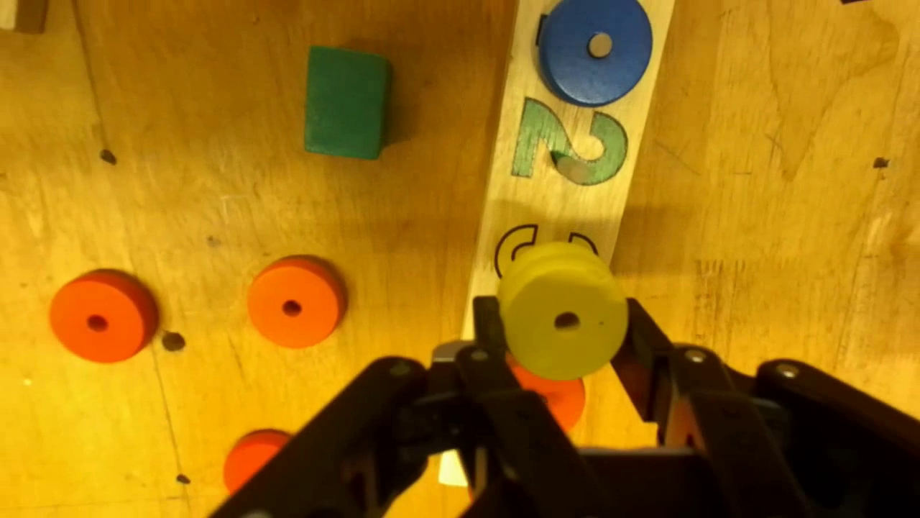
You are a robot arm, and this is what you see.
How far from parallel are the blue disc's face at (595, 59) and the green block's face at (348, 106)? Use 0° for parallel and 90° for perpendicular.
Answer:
6 degrees.
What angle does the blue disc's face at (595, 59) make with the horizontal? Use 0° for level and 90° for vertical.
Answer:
6 degrees.
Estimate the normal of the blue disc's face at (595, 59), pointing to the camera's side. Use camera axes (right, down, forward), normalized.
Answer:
x=-0.04, y=0.33, z=-0.94
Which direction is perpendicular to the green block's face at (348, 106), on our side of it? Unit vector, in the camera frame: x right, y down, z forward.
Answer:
x=0.06, y=0.31, z=-0.95
